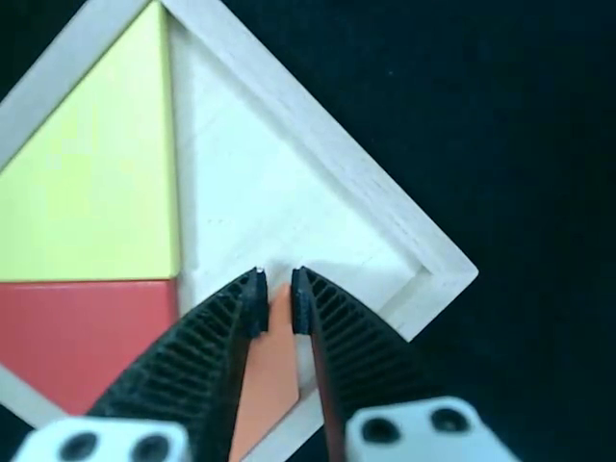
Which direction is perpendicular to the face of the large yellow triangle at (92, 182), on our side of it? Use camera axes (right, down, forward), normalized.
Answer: (0.06, 0.22, -0.97)
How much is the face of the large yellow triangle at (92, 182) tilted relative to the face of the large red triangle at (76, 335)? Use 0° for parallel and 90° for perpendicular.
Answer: 1°
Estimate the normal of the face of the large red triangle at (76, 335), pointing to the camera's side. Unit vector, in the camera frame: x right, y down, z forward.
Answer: (0.07, 0.23, -0.97)
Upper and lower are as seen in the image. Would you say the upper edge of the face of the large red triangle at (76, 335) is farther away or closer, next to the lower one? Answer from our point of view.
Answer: closer
